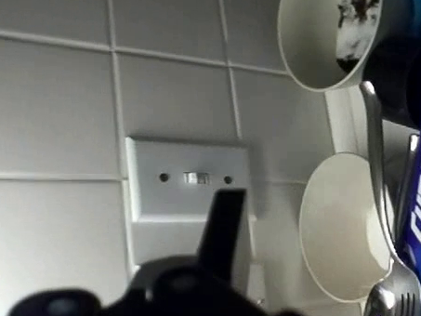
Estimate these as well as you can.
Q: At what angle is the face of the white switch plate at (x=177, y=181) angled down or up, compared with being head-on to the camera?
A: Up by 17°.
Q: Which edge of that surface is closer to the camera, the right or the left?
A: The left edge.
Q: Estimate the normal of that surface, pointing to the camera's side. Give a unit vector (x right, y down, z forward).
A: (0.51, -0.29, -0.81)
